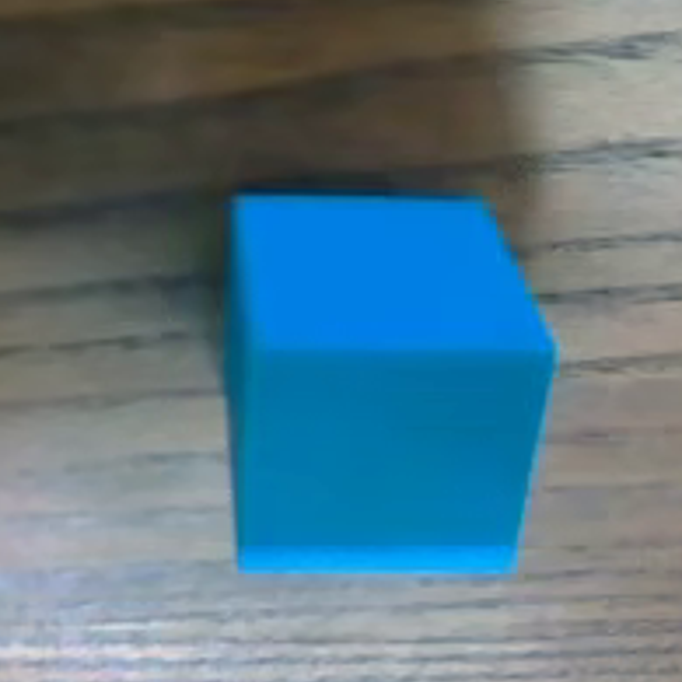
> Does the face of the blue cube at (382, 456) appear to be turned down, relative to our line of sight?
Yes.
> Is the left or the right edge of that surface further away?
The right edge.
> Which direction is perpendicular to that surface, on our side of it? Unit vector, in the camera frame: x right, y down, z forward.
x=0.11, y=0.46, z=-0.88
